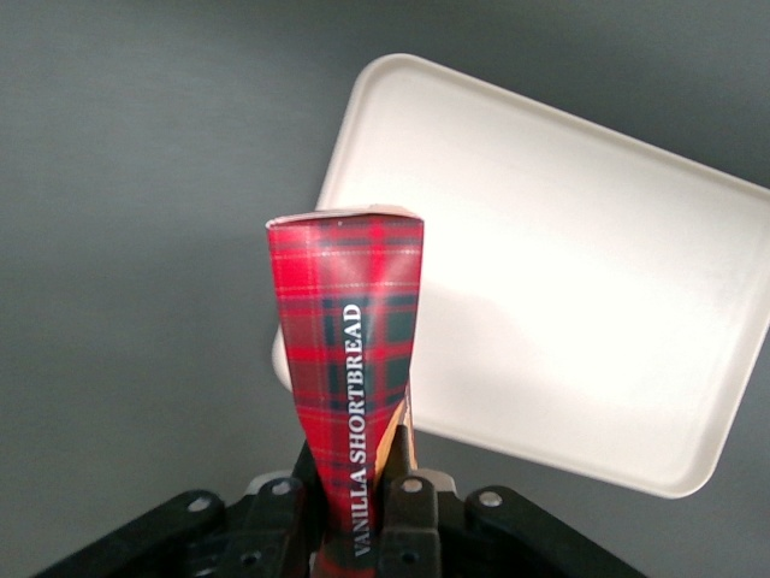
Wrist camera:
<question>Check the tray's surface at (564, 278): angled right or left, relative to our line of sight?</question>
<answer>Right.</answer>
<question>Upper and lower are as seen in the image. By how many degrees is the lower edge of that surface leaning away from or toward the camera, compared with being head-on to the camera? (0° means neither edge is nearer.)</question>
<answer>4° away.</answer>
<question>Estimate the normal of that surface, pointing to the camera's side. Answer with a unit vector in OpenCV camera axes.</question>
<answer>(0.09, 0.08, -0.99)</answer>
